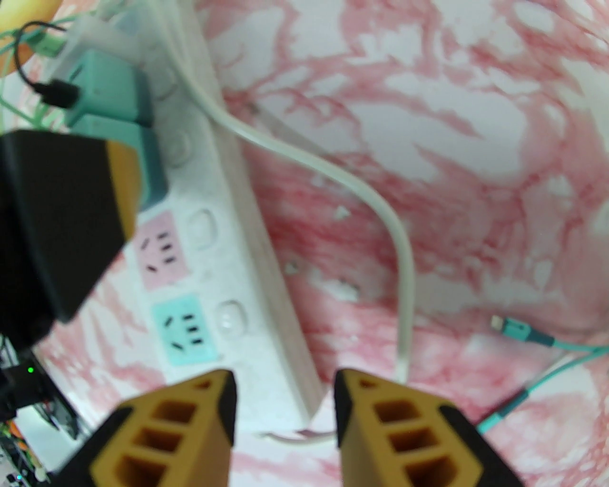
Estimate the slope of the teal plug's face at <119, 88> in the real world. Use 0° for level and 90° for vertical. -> 89°
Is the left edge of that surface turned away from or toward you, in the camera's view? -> Toward
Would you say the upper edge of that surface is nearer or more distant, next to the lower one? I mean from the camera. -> More distant
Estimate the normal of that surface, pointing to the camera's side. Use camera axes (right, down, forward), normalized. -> (0.89, -0.31, -0.34)
